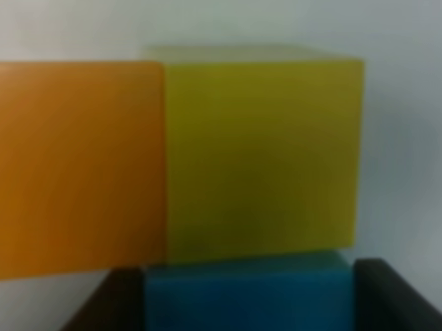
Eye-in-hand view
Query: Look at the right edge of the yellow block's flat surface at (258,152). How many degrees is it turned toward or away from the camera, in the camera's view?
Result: 18 deg away.
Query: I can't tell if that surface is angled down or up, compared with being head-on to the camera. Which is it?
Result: Down.
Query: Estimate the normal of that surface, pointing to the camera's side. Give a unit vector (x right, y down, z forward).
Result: x=0.24, y=0.22, z=-0.95
